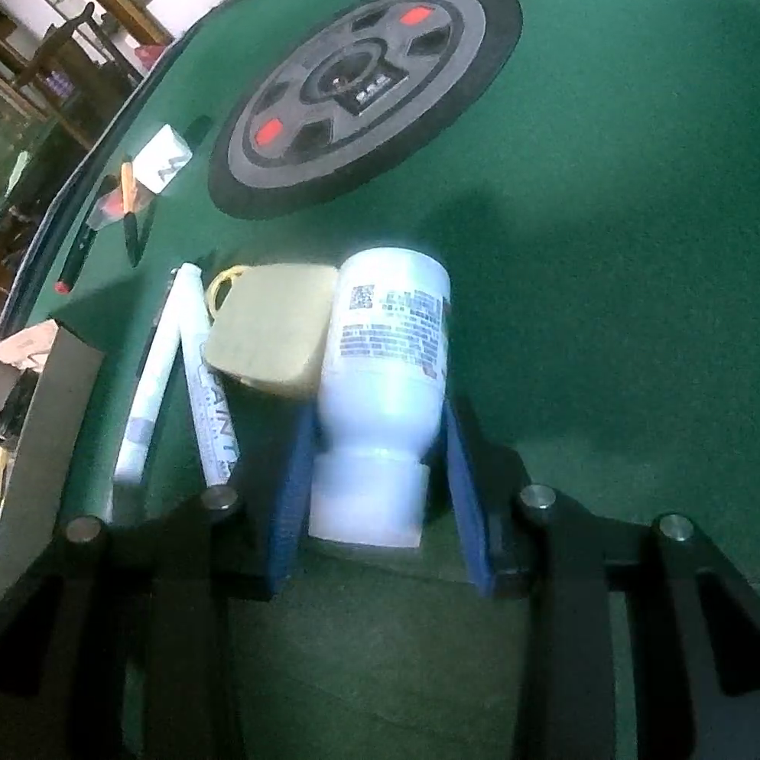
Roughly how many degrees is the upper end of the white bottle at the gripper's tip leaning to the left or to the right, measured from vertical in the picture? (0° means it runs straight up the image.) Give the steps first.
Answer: Ends: upper (398, 247); lower (365, 546)
Result: Right by 6°
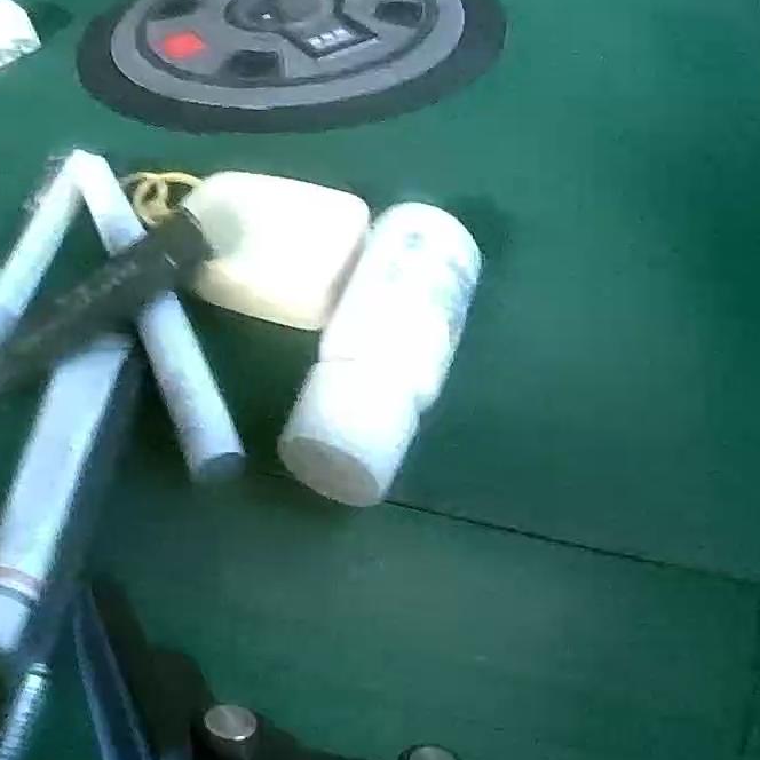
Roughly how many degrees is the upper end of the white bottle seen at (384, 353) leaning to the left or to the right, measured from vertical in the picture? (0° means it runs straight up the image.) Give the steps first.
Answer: Ends: upper (435, 207); lower (322, 494)
Result: Right by 21°
